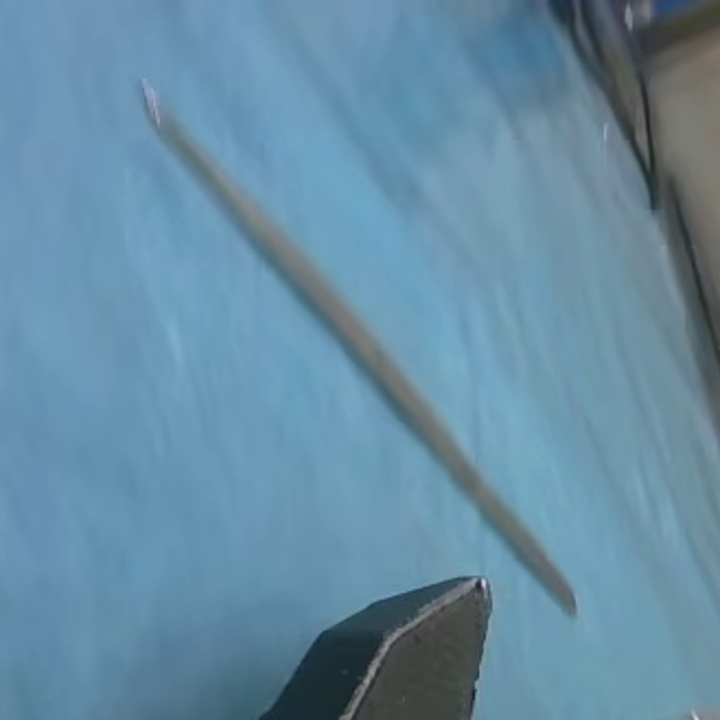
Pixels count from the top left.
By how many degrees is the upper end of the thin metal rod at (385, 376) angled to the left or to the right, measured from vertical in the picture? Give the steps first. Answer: Ends: upper (141, 82); lower (579, 609)
Result: To the left by 40°
